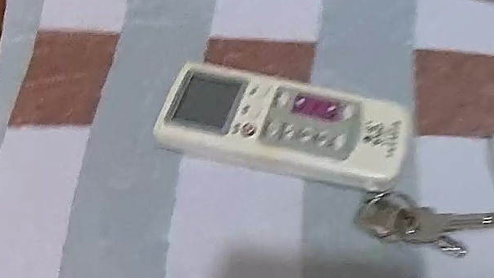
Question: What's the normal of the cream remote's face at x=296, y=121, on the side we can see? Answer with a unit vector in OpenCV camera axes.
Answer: (-0.09, -0.58, -0.81)

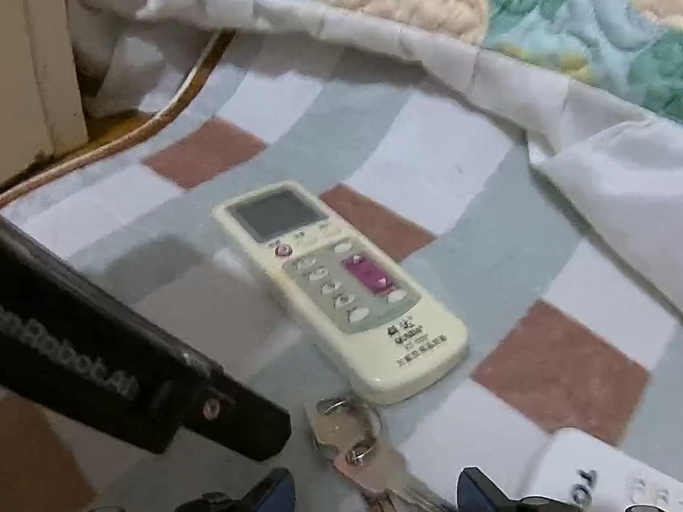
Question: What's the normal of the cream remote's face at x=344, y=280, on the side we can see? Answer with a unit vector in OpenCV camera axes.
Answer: (0.02, -0.75, -0.66)

